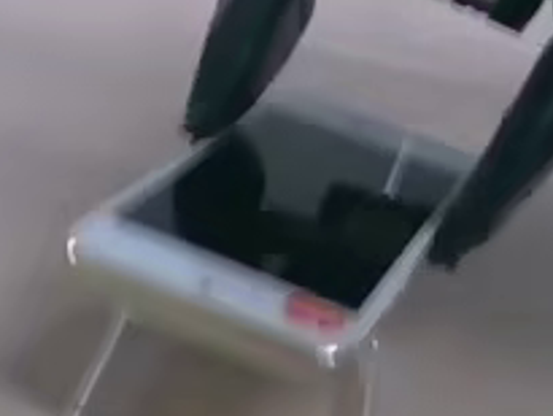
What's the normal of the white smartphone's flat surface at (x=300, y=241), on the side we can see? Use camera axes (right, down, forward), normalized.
[0.22, -0.89, -0.39]
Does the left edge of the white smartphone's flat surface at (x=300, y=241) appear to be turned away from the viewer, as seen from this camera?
No.
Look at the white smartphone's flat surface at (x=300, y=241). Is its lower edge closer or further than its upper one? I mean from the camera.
Closer.
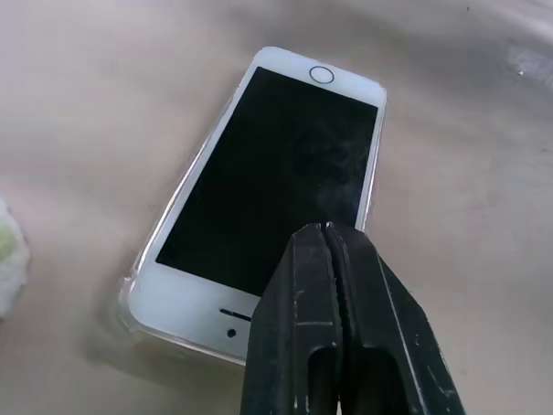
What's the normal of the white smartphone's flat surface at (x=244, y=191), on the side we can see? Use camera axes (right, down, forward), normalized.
[0.15, -0.56, -0.82]
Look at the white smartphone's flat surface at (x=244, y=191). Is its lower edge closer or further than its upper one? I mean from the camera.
Closer.
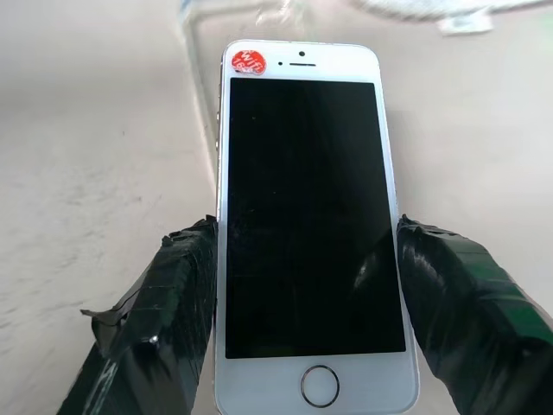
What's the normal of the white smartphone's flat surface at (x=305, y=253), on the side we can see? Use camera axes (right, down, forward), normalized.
[0.07, -0.32, -0.94]
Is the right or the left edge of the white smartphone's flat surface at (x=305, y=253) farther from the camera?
Right.
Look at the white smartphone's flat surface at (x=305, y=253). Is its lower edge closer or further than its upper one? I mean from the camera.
Closer.
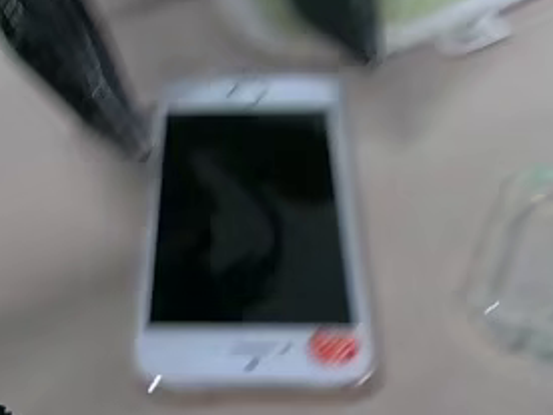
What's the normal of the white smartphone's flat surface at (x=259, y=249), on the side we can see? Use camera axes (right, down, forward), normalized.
[0.05, -0.75, -0.66]
